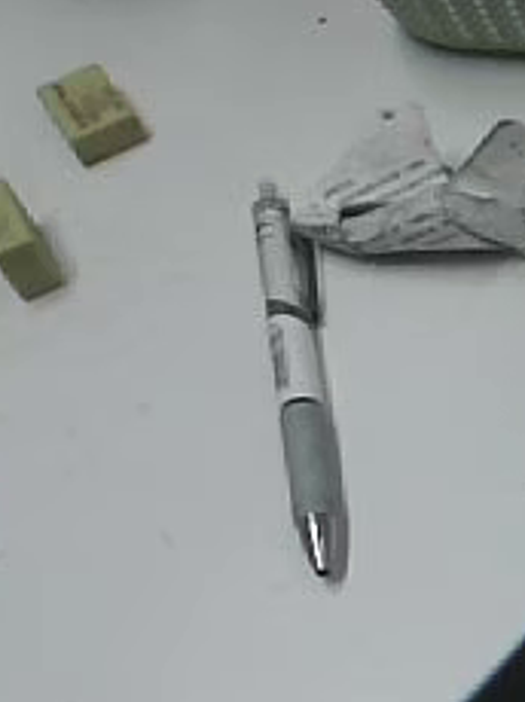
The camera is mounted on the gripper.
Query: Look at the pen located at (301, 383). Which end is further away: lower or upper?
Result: Upper
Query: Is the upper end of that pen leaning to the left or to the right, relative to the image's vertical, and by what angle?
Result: Left by 8 degrees
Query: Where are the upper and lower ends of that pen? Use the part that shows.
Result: (272, 183) and (329, 580)
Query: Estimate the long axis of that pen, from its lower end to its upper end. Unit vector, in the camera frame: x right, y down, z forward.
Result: [-0.08, -0.71, 0.70]
